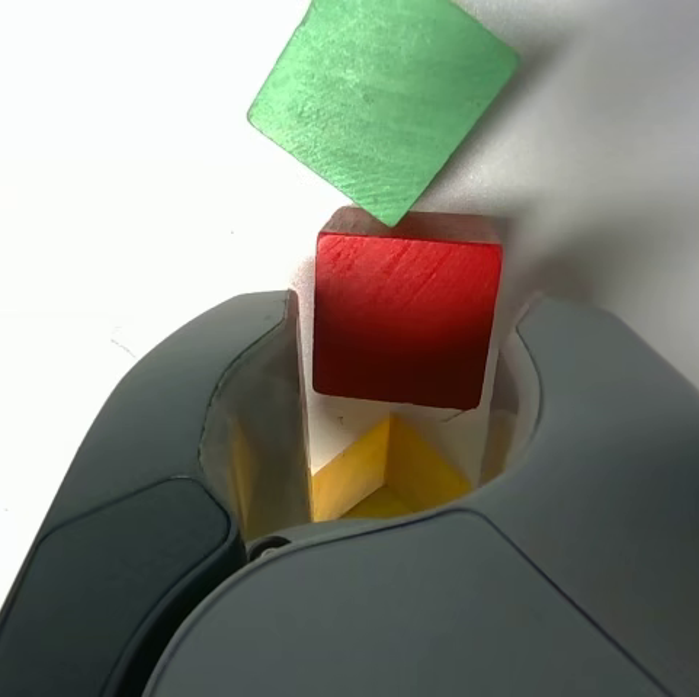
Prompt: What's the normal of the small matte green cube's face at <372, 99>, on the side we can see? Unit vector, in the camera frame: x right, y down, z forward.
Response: (-0.06, 0.34, -0.94)

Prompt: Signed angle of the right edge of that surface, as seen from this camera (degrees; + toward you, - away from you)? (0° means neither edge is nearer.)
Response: 1

